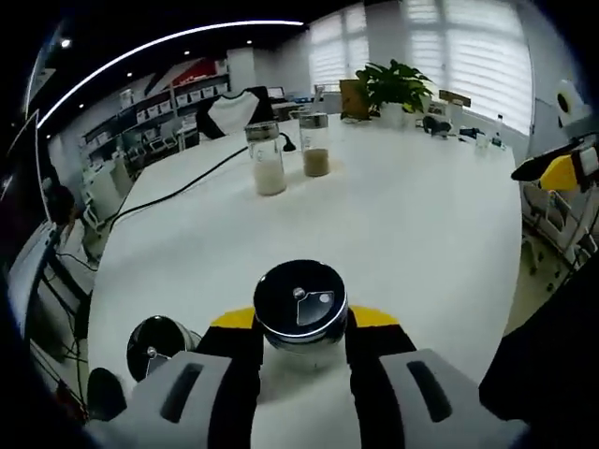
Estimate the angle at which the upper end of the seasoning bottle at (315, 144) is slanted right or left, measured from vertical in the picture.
2 degrees left.
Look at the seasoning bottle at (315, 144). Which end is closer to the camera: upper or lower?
The upper end.
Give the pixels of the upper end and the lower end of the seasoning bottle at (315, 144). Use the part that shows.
(314, 113) and (316, 176)
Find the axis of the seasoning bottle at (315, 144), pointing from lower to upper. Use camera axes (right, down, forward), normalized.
x=-0.07, y=-0.78, z=-0.62
